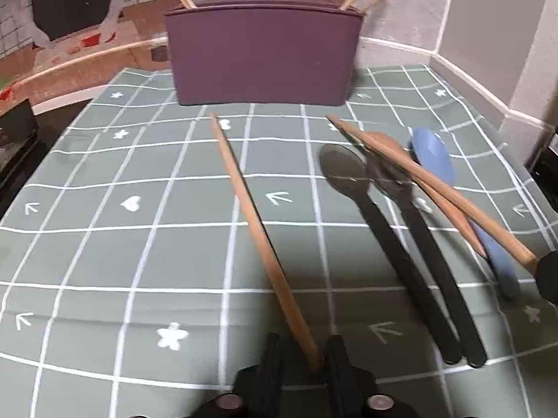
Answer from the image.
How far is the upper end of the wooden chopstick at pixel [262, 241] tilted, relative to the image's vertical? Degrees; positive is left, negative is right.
22
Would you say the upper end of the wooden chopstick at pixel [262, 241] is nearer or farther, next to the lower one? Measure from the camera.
Farther.
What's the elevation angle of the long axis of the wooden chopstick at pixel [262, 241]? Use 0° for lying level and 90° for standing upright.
0°.
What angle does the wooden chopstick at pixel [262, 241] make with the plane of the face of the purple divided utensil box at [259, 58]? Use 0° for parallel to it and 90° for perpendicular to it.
70°.
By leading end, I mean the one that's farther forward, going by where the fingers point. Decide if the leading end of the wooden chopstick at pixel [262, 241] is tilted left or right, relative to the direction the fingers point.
Left.
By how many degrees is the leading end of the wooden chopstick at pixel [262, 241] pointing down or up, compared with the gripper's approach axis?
Up by 39°.
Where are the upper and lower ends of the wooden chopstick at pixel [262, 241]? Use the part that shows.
[211, 112] and [317, 370]
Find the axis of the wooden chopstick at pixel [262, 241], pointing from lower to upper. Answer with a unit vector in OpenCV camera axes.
[-0.32, -0.65, 0.69]
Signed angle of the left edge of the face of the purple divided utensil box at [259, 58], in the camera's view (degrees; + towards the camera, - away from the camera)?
-4
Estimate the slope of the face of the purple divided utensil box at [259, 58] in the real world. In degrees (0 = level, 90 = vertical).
88°.
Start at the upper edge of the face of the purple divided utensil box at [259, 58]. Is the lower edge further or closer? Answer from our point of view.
Further.
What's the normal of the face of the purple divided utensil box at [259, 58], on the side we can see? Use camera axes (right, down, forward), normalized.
[-0.01, 0.71, -0.71]
